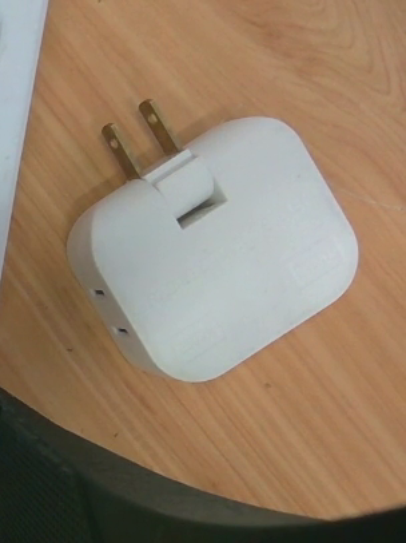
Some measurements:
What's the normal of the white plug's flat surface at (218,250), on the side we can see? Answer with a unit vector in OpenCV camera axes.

[0.55, -0.04, -0.83]

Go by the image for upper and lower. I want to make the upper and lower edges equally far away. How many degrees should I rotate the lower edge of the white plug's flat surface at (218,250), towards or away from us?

turn it away from us by 5 degrees

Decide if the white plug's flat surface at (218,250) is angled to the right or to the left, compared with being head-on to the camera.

to the right

